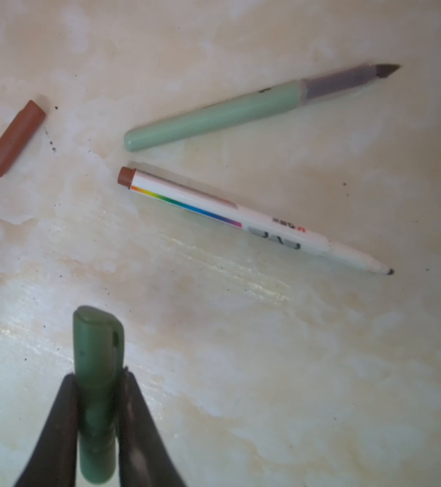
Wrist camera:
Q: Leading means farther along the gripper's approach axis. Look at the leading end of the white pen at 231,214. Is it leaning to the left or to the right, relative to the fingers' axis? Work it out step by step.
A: Ends: left 118,174; right 394,272
Axis, right to left (right, down, forward): (-0.90, -0.34, -0.28)
Fingers: (-0.37, -0.48, 0.79)
Result: to the left
